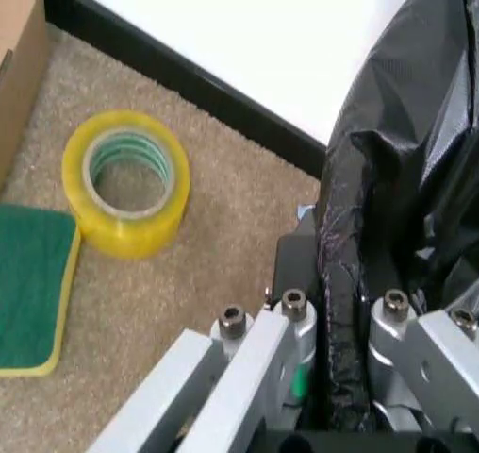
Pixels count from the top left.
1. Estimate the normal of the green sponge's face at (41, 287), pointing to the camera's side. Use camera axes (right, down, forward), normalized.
(0.28, -0.47, -0.84)
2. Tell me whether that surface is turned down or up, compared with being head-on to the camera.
up
